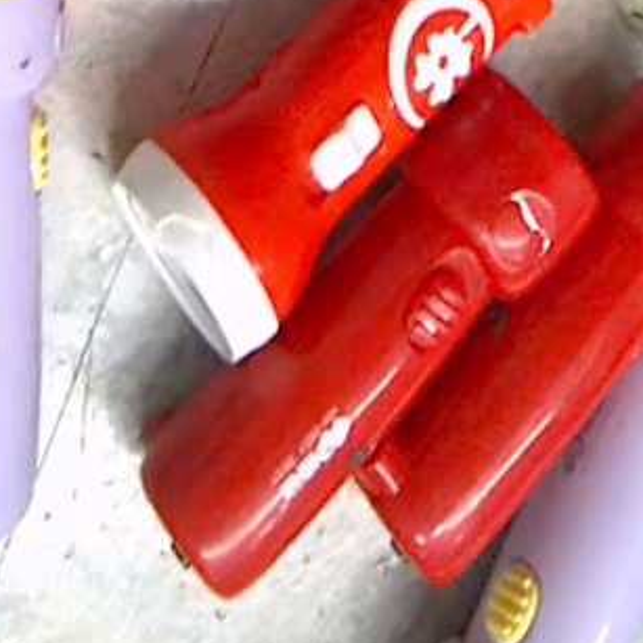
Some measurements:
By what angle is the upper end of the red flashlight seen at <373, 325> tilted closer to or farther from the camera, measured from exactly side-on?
0 deg.

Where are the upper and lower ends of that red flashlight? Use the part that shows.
<548, 121> and <178, 551>

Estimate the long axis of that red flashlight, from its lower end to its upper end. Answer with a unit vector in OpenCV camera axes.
(0.73, -0.68, -0.03)

